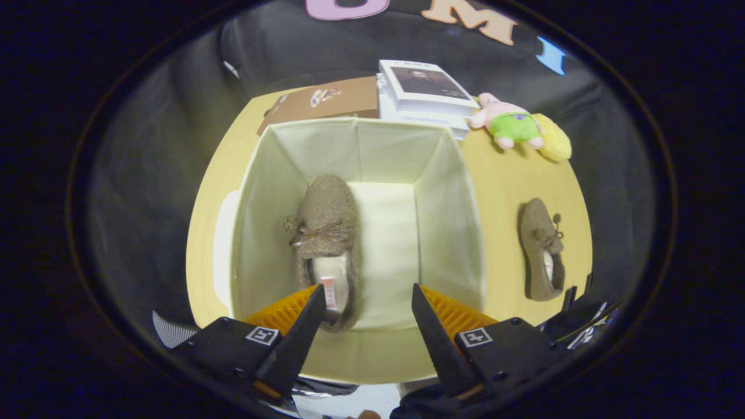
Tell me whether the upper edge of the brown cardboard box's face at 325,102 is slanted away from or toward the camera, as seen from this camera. Away from the camera.
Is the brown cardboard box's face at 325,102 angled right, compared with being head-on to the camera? No.
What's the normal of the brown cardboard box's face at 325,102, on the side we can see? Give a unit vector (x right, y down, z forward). (-0.12, -0.36, -0.92)
